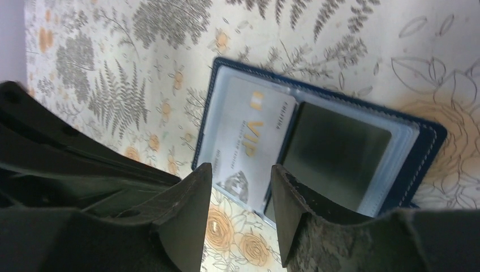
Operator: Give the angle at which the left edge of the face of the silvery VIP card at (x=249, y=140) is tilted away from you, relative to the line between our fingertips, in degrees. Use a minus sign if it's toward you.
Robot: 36
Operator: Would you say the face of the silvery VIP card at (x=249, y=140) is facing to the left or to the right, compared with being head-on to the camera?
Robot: Left
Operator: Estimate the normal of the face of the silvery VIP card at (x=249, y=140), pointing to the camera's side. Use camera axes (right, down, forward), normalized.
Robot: x=-0.61, y=0.10, z=-0.79
